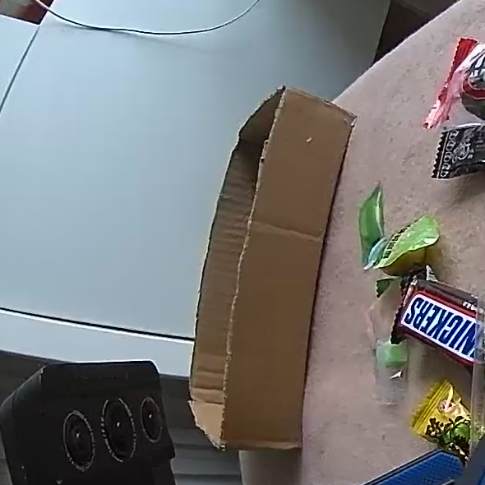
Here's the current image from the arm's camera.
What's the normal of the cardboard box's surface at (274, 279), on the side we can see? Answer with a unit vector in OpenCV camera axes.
x=0.31, y=-0.05, z=-0.95
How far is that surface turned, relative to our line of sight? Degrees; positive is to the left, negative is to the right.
-22
